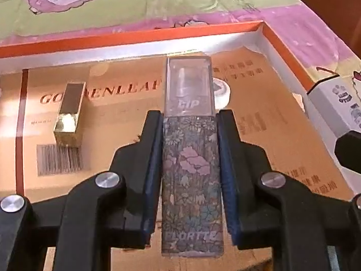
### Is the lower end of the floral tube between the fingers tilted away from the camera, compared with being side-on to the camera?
no

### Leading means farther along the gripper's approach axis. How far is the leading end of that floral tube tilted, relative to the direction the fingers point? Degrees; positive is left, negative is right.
1

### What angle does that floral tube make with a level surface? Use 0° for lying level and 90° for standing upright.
16°

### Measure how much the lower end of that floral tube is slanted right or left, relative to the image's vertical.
right by 1°

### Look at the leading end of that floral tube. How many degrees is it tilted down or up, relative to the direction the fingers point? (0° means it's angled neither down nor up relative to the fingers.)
up by 36°

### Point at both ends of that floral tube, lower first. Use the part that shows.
(194, 257) and (191, 55)

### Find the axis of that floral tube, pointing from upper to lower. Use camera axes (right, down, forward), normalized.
[0.00, 0.93, -0.36]

